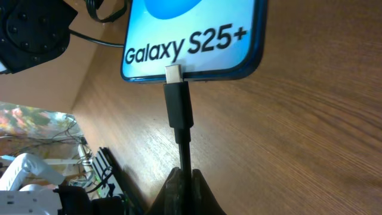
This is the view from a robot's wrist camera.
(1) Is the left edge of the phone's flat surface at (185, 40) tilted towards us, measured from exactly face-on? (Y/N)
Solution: N
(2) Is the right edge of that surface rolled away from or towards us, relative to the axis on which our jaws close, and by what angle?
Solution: towards by 38°
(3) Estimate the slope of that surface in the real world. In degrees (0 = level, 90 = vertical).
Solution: 6°
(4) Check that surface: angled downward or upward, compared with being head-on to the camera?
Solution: up
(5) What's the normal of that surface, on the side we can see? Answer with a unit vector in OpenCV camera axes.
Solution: (-0.61, -0.12, -0.79)
